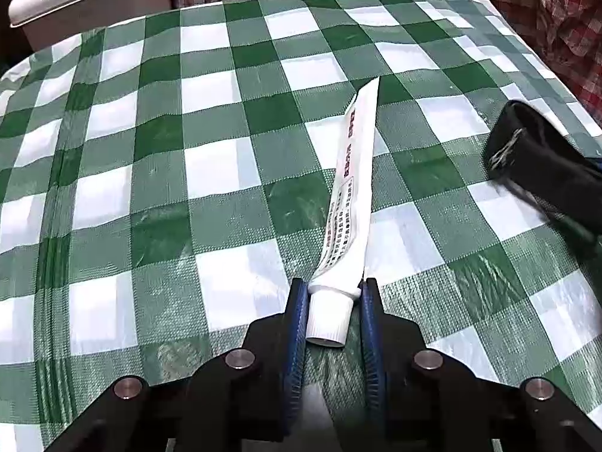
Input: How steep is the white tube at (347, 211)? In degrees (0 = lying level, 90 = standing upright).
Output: 6 degrees
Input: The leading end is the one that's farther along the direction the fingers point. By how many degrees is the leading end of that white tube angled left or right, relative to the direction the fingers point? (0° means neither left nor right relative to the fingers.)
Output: Right by 9 degrees
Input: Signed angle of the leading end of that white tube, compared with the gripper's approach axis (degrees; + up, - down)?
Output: 34
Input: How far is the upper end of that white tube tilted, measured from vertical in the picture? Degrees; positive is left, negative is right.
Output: -8
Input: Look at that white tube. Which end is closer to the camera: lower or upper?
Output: The lower end
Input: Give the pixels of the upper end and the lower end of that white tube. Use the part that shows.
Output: (366, 76) and (327, 346)
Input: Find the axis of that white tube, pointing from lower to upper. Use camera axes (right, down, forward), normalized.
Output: [0.19, -0.80, 0.57]
